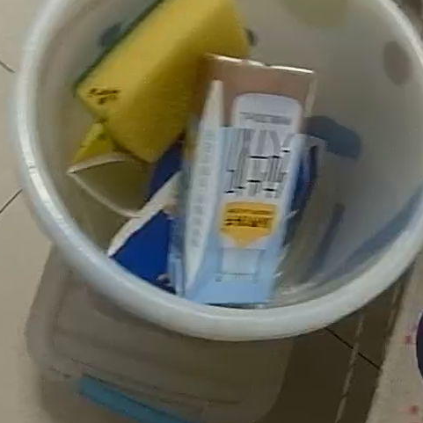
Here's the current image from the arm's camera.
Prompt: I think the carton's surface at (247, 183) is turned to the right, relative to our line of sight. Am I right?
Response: yes

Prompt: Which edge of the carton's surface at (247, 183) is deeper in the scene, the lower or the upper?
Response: lower

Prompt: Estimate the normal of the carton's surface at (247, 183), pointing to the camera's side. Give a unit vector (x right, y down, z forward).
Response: x=0.29, y=0.34, z=-0.89

